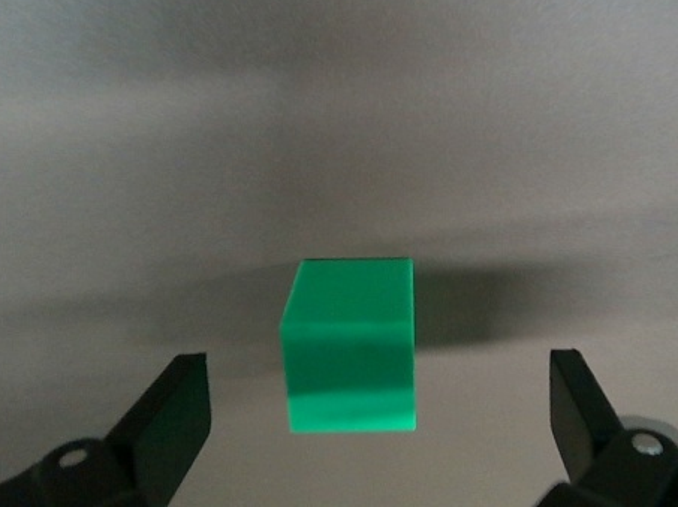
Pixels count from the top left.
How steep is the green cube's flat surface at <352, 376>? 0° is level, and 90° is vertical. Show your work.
Normal (right, down, forward): [-0.12, 0.41, -0.90]
Up: [-0.11, 0.49, -0.87]
Result: 5°.
